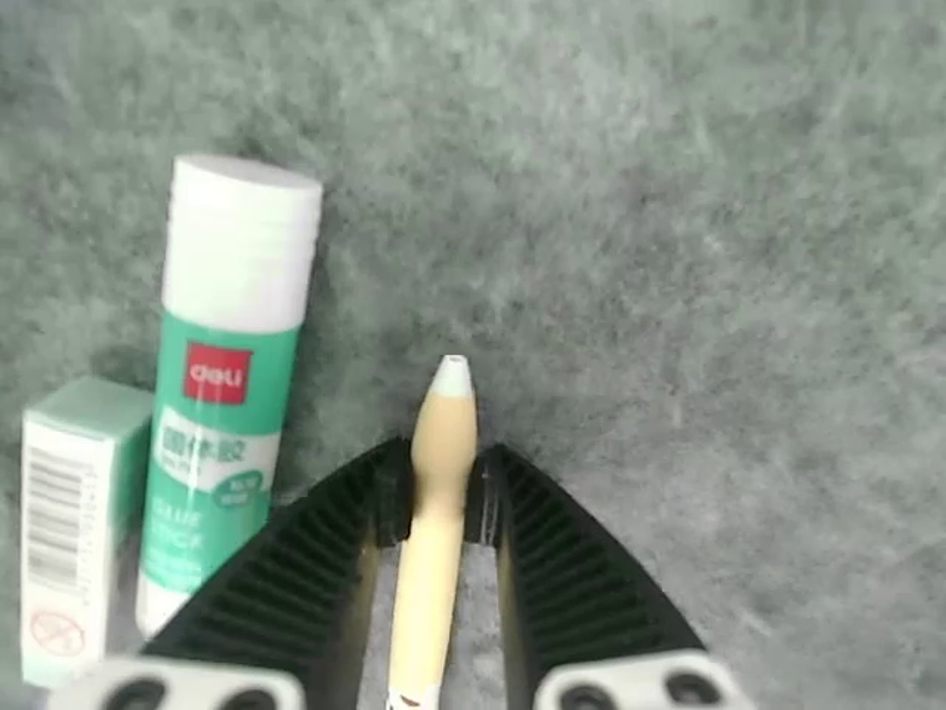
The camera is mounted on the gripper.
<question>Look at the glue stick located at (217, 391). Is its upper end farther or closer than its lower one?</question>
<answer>Closer.</answer>
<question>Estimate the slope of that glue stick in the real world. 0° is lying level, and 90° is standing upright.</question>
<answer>5 degrees.</answer>
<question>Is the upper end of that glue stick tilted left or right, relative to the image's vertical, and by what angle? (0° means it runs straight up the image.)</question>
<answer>9 degrees right.</answer>
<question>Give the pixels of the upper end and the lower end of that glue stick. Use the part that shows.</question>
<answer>(253, 161) and (178, 637)</answer>
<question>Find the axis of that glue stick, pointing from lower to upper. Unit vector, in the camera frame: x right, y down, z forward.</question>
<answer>(0.24, -0.94, -0.24)</answer>
